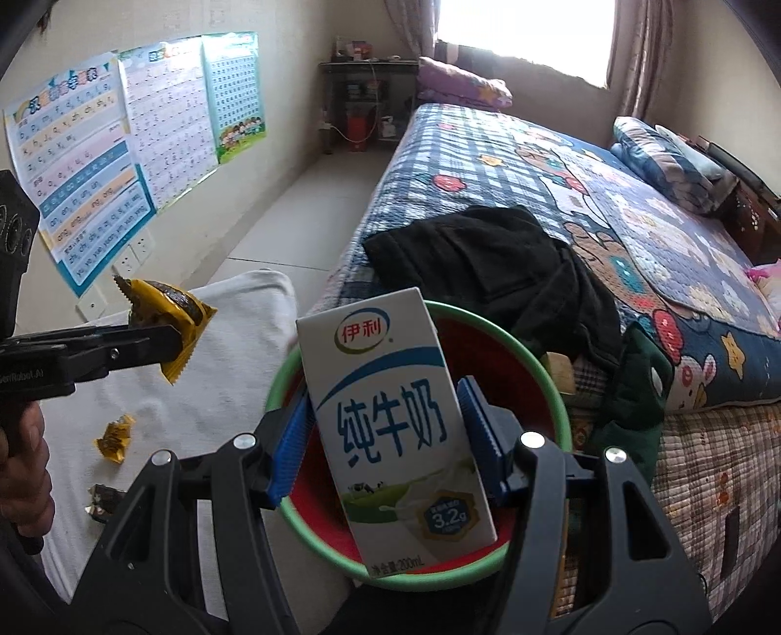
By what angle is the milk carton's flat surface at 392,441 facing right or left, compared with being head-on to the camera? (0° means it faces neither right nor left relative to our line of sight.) 1 degree left
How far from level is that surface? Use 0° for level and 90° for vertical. 21 degrees
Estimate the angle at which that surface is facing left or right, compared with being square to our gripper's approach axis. 3 degrees left
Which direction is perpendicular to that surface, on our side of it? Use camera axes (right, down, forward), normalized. (-0.03, -0.32, -0.95)
